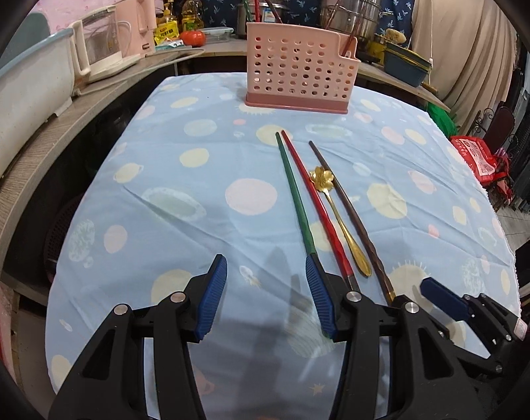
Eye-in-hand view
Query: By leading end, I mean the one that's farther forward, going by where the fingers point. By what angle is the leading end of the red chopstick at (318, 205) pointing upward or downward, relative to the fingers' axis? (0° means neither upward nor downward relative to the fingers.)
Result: 38 degrees upward
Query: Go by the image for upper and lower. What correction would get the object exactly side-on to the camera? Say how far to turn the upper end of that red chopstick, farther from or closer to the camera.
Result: turn it 36 degrees closer to the camera
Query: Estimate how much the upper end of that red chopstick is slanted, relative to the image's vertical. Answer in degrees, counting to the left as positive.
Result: 24
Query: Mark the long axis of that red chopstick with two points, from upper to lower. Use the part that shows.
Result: (282, 130) and (350, 281)
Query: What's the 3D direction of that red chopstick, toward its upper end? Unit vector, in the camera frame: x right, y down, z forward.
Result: x=-0.22, y=-0.80, z=0.56
